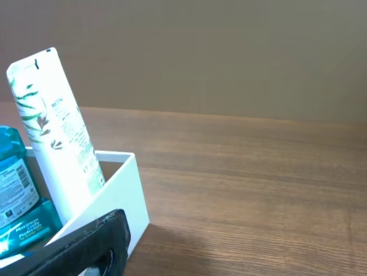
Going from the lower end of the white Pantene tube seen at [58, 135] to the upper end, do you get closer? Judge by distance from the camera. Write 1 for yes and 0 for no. 1
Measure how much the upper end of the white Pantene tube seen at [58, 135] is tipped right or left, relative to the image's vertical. 19 degrees left.
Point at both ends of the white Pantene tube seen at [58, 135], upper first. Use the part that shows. [28, 49] and [85, 215]
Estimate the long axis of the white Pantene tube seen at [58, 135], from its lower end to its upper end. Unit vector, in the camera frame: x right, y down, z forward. x=-0.15, y=-0.92, z=-0.37
